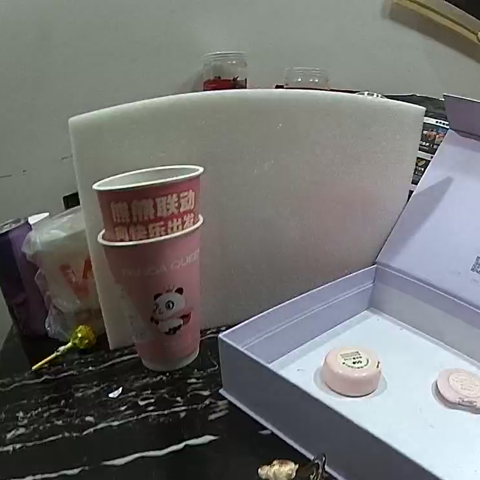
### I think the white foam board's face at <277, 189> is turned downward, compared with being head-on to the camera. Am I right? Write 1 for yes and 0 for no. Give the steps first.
Normal (right, down, forward): (0.22, 0.26, -0.94)
Result: 1

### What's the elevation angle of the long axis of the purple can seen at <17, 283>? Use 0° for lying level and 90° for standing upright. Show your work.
Ends: lower <37, 341>; upper <0, 224>
Axis, upper to lower (right, down, forward): (0.06, 0.96, 0.29)
Up: (-0.04, -0.94, -0.33)
Result: 87 degrees

